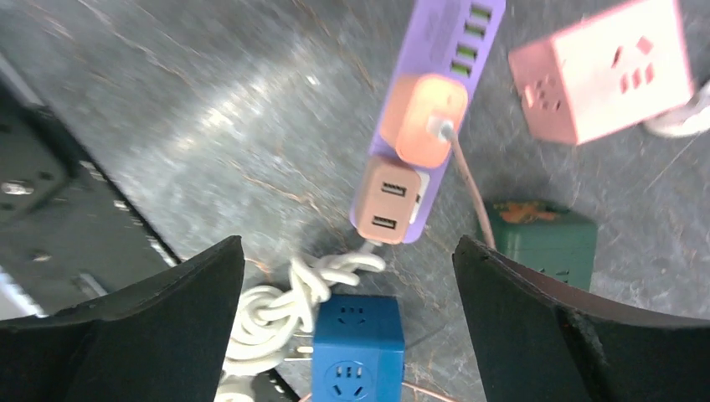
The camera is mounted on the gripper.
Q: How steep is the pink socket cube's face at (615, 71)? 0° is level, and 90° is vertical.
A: 0 degrees
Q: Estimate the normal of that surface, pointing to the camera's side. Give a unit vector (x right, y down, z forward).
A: [-0.01, 0.24, -0.97]
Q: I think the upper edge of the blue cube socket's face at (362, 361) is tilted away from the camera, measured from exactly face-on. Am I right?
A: No
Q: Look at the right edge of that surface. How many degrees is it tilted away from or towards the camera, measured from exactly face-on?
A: Away from the camera by 1 degree
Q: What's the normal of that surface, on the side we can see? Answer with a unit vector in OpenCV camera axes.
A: [-0.01, 0.22, -0.98]
